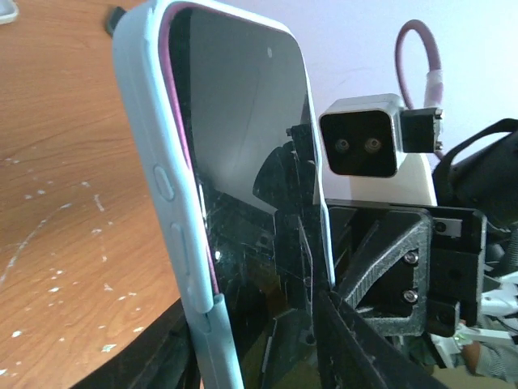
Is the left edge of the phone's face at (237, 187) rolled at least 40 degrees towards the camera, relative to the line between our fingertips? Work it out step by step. Normal (right, down, forward): x=0.82, y=0.00, z=-0.58
Line between the fingertips: x=1.00, y=-0.01, z=-0.01
Result: Yes.
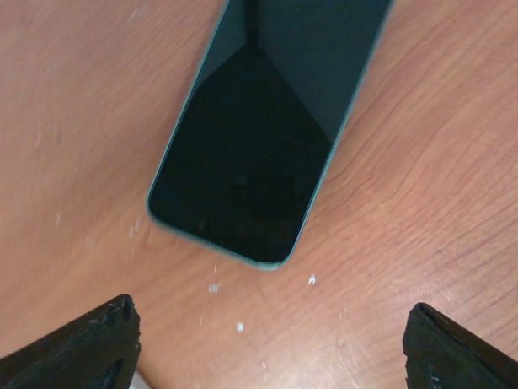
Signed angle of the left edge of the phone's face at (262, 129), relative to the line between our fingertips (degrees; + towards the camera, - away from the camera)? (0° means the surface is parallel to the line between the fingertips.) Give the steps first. Normal (right, down, forward): x=-0.02, y=-0.02, z=-1.00
Line between the fingertips: x=1.00, y=-0.01, z=-0.05
Result: 2
